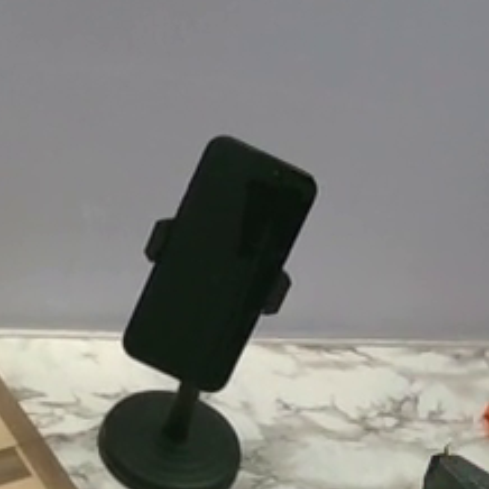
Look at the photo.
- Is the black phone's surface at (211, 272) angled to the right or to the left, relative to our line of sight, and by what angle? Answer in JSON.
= {"direction": "left", "degrees": 10}
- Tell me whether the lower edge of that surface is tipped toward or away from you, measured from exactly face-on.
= Away
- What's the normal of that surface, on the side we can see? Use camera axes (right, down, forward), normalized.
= [-0.14, 0.12, -0.98]
